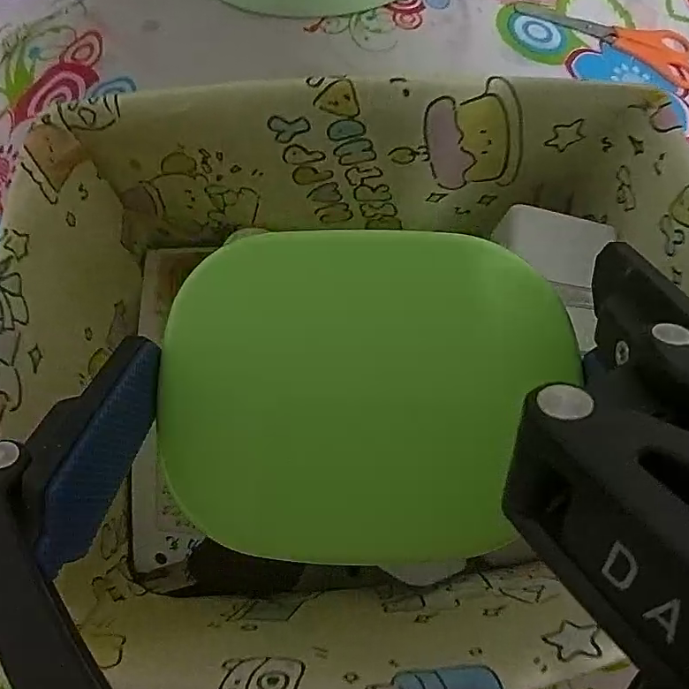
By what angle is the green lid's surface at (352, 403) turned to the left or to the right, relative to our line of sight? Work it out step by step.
Normal (right, down, forward): (-0.05, -0.13, -0.99)
Result: 2 deg left.
